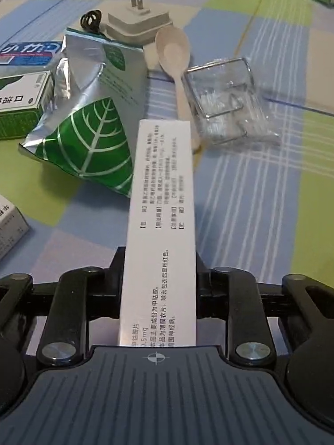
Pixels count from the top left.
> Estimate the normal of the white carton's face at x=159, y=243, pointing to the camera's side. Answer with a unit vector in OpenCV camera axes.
(0.01, -0.53, -0.85)
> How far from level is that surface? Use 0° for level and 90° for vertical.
3°.
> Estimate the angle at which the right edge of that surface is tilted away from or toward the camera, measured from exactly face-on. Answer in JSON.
{"direction": "toward", "degrees": 1}
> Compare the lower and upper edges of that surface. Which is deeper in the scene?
Upper.
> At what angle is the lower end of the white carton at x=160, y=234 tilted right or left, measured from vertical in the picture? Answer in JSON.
{"direction": "left", "degrees": 2}
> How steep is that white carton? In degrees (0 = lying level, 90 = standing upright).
2°.
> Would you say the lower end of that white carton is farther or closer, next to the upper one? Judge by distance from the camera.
Closer.
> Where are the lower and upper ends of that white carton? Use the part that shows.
x=156, y=347 and x=164, y=119
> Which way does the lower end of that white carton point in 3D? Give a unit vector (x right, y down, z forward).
(-0.02, 0.84, -0.54)
